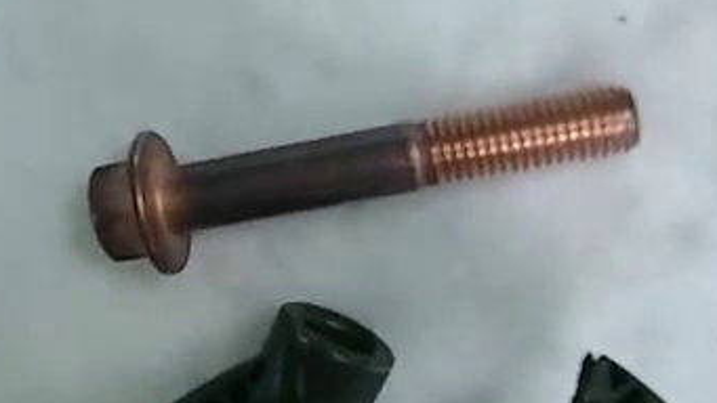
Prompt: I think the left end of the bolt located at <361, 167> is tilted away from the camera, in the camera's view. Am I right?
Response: Yes.

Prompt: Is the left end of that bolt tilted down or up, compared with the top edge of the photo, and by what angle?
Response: Down by 11°.

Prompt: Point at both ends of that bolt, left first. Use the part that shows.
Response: <92, 218> and <637, 115>

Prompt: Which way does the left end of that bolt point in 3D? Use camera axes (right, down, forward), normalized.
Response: x=-0.97, y=0.18, z=0.18

